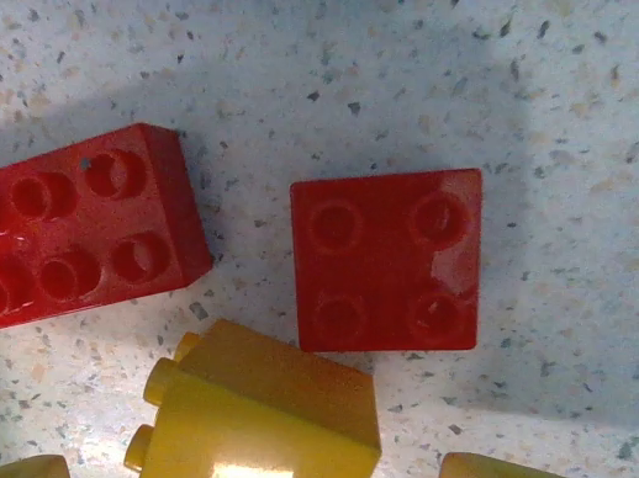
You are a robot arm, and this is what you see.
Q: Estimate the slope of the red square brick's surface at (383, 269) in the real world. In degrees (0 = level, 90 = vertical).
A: 3 degrees
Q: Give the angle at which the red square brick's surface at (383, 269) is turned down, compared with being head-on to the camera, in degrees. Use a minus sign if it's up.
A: 10
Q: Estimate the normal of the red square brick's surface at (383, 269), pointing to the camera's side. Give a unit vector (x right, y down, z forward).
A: [-0.11, 0.12, -0.99]
